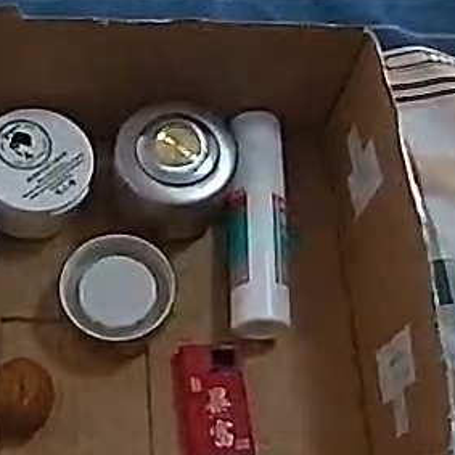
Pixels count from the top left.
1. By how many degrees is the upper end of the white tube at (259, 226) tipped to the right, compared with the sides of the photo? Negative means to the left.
0
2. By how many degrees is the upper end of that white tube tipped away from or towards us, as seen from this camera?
26 degrees away from us.
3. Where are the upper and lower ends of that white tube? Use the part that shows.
(259, 111) and (257, 341)
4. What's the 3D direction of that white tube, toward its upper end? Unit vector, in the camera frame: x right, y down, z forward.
(0.02, -0.90, 0.44)
